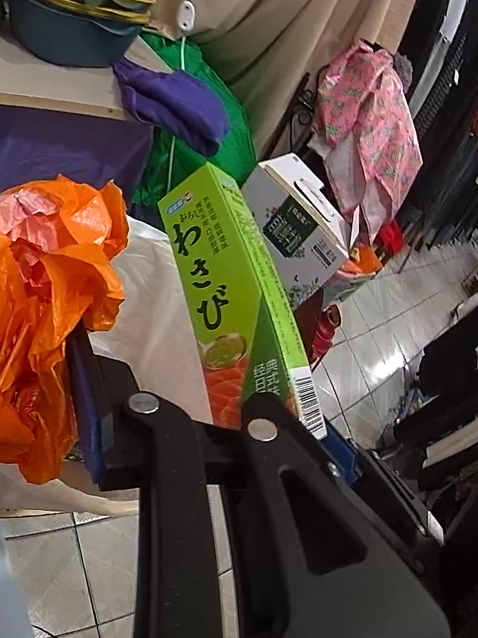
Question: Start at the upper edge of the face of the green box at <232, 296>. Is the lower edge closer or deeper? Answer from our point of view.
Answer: Closer

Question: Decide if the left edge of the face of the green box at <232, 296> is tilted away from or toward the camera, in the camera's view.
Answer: Away

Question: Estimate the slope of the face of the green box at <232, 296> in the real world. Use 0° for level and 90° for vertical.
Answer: 71°

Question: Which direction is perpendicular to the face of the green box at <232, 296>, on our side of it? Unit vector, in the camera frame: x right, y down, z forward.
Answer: (-0.43, -0.12, -0.89)

